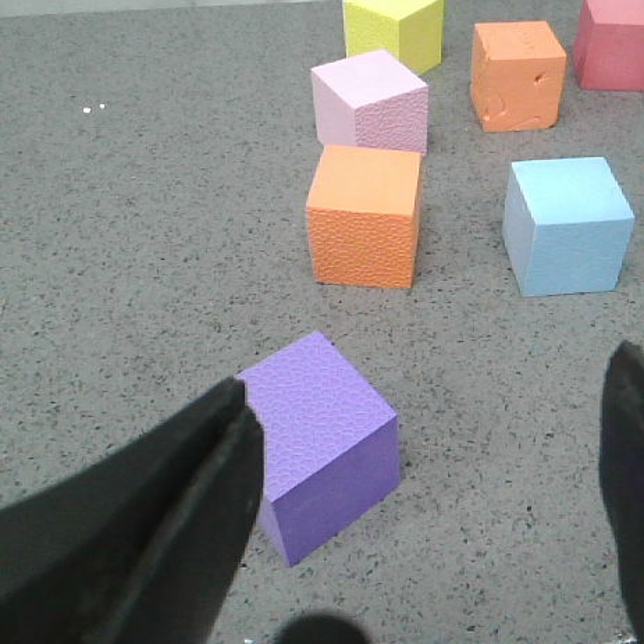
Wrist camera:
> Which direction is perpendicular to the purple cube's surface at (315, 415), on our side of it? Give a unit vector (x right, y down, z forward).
[-0.09, -0.66, -0.75]
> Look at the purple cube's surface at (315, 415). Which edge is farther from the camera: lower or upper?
upper
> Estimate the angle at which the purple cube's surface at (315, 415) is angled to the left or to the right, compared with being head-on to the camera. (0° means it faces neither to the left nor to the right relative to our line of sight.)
left by 7 degrees
